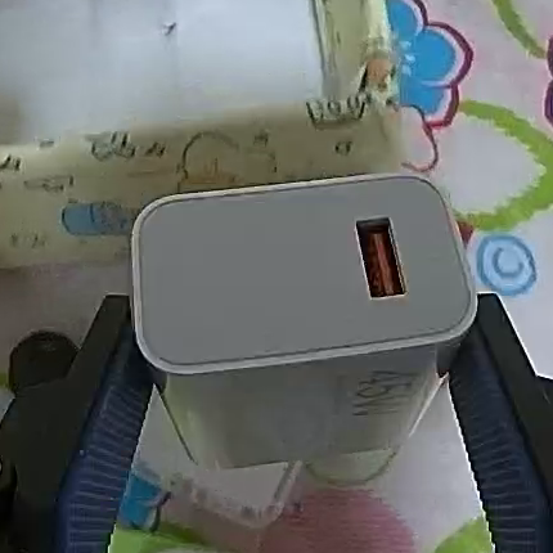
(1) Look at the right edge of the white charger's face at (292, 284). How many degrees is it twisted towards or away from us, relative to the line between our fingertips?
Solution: Towards by 1°.
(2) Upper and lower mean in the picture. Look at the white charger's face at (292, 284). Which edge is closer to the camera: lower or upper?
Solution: Lower.
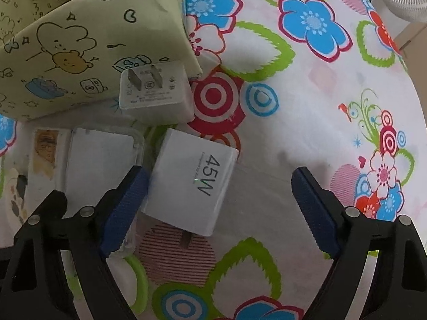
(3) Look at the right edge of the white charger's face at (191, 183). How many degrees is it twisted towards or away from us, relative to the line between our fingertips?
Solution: 0°.
